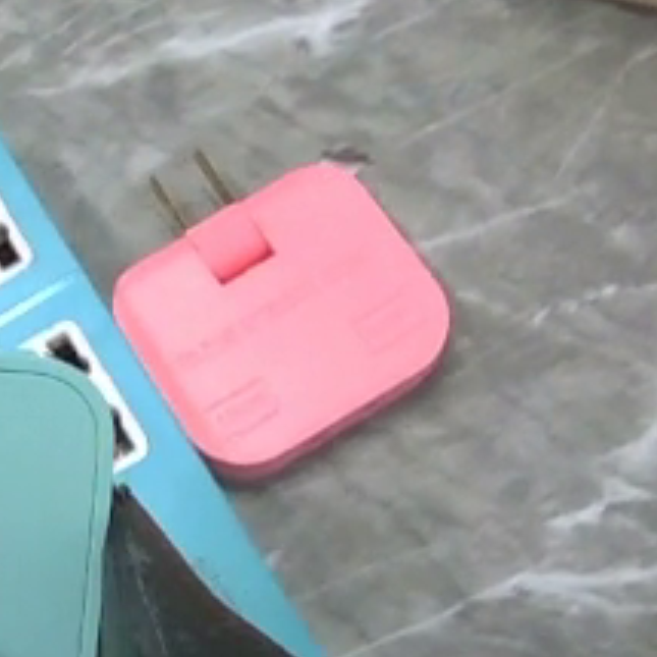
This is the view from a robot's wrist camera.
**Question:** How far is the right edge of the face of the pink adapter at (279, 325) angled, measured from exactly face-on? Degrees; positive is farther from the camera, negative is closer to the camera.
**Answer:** 1

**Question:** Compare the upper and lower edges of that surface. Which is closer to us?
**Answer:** Lower.

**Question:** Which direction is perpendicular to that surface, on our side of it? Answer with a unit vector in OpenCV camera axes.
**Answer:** (0.06, -0.35, -0.94)

